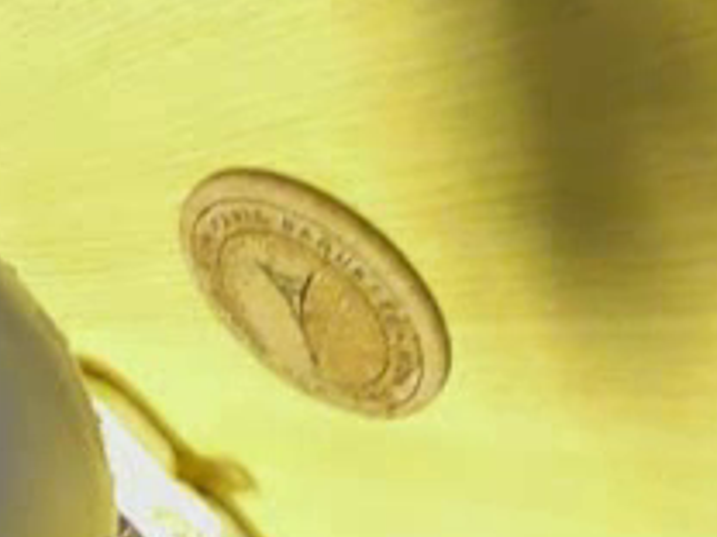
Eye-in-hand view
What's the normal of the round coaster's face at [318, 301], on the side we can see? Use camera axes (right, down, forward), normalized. x=-0.53, y=0.62, z=-0.58
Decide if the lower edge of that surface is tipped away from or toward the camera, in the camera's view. away from the camera
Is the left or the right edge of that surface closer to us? the right edge
